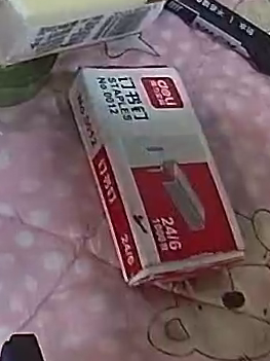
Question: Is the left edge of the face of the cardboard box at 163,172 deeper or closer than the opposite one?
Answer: closer

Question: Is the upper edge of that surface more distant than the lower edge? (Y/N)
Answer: Y

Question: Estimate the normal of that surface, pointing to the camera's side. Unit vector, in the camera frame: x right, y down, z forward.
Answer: x=0.41, y=-0.47, z=-0.78

